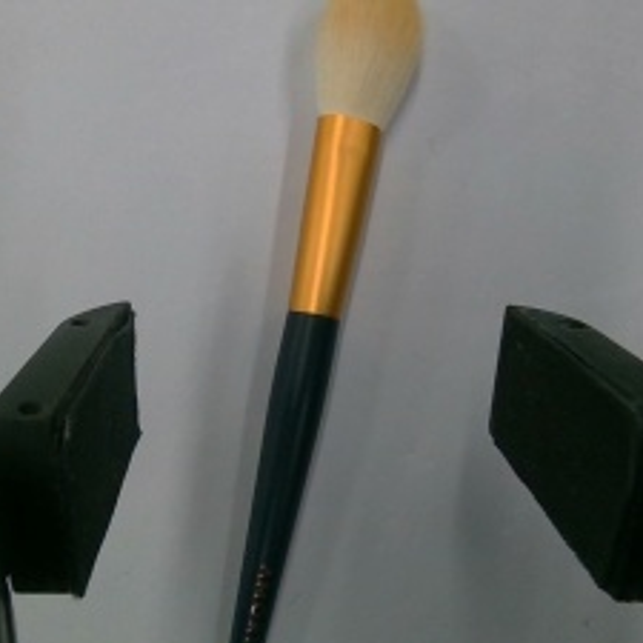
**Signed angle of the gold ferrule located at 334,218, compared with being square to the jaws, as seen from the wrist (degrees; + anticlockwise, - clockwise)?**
-11

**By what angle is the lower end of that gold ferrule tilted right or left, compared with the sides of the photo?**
11° left

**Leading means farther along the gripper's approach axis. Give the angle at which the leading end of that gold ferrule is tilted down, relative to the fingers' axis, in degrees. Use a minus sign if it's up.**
-72

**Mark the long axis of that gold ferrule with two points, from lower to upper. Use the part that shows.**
315,315 and 354,116

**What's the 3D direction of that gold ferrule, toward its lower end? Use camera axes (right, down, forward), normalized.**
(-0.19, 0.98, -0.05)

